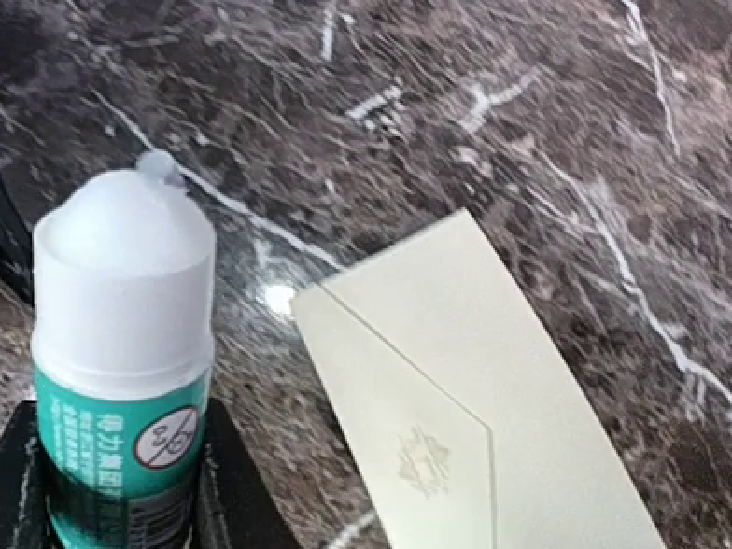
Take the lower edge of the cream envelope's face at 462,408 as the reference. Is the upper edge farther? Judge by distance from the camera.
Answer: Yes.
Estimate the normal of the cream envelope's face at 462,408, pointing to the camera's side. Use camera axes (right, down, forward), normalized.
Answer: x=-0.06, y=-0.43, z=-0.90
